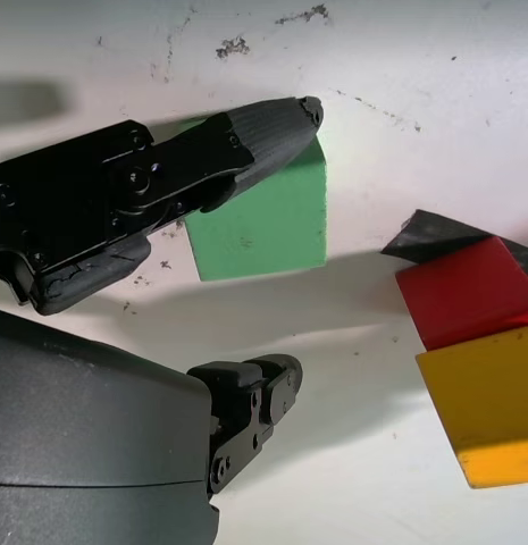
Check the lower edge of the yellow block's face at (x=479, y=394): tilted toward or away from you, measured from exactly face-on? Toward
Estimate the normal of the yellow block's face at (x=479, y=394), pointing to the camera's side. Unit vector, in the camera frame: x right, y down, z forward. x=-0.47, y=-0.45, z=-0.76
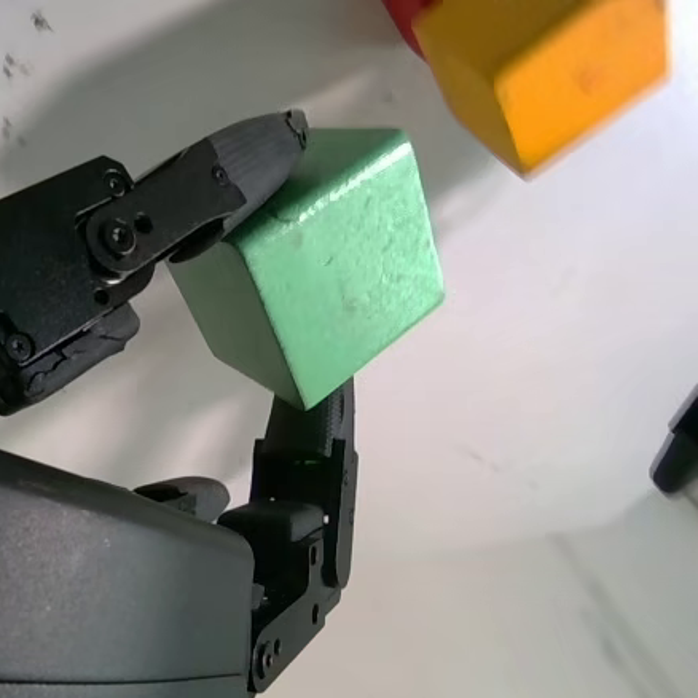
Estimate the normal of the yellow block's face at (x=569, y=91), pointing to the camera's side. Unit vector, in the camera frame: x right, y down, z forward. x=0.36, y=0.68, z=-0.63
